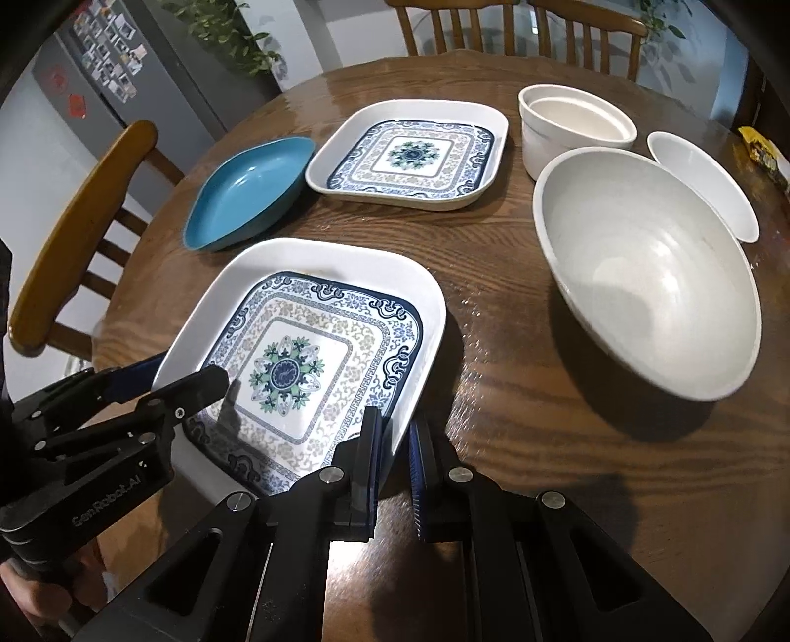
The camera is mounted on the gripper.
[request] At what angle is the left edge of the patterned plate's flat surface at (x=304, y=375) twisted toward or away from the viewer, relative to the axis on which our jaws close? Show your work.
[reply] Normal (right, down, forward): x=-0.17, y=-0.48, z=-0.86
Line between the fingertips: x=1.00, y=0.00, z=0.01
Result: away from the viewer by 10°
